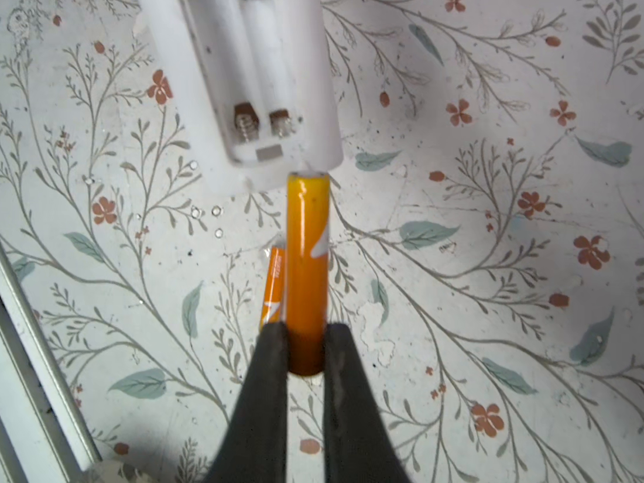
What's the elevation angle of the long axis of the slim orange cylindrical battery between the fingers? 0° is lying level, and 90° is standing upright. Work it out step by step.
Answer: Ends: upper (311, 173); lower (303, 375)
Axis, lower to upper (right, down, forward): [0.05, -0.96, -0.28]
Up: [-0.07, 0.12, -0.99]
Result: 9°
